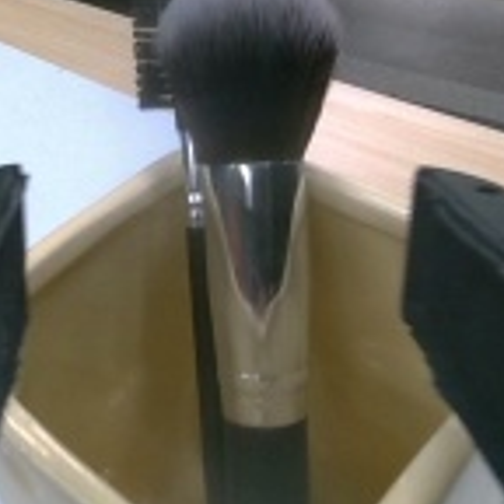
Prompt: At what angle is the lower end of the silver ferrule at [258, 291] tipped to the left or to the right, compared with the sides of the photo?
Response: 3 degrees to the right

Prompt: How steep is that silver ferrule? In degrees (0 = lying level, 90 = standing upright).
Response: 55 degrees

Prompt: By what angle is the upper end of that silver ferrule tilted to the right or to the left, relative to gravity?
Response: 1 degree to the right

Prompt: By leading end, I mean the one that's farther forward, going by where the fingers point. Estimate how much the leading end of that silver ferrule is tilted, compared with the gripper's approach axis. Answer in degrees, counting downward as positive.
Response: -74

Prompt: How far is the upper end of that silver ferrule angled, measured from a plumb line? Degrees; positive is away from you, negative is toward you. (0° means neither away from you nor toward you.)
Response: 35

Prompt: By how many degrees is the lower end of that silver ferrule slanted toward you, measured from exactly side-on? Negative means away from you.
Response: -12

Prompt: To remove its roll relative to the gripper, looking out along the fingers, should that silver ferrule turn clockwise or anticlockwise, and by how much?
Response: turn it 3 degrees clockwise

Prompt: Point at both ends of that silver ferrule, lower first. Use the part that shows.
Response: [264, 425] and [252, 163]

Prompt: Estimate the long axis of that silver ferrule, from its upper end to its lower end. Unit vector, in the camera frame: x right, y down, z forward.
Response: [0.04, 0.99, 0.15]

